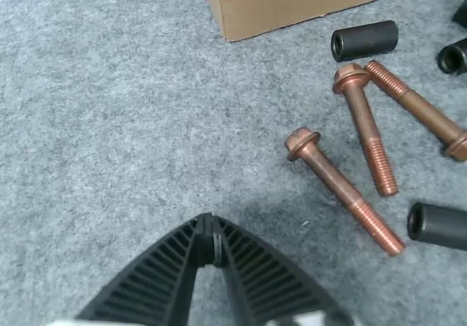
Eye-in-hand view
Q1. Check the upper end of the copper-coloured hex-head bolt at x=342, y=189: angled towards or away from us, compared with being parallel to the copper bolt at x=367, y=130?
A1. Towards.

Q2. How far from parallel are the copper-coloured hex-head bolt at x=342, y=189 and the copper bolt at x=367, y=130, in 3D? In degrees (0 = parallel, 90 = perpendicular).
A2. 27°.

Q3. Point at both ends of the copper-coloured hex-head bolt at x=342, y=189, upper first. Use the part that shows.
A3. x=292, y=132 and x=398, y=254

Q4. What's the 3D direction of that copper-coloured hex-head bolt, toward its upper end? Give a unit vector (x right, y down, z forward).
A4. [-0.58, -0.76, 0.30]

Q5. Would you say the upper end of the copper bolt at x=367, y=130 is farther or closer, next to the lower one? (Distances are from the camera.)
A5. Farther.

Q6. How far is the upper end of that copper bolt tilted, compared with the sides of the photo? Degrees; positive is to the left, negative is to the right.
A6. 18

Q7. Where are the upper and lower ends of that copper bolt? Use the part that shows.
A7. x=345, y=64 and x=389, y=195

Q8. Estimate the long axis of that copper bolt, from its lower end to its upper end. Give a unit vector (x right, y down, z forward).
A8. [-0.15, -0.92, 0.37]

